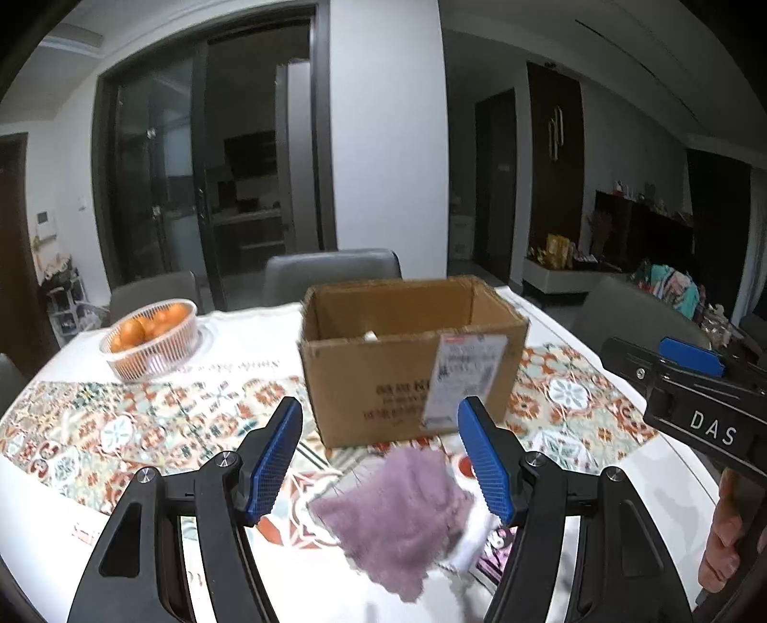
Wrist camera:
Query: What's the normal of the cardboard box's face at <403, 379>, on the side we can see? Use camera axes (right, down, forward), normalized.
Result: [0.14, 0.43, -0.89]
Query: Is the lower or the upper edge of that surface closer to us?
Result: Upper.
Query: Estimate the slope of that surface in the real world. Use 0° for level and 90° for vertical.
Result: 89°.
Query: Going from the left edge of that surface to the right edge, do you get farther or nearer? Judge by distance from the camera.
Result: Farther.
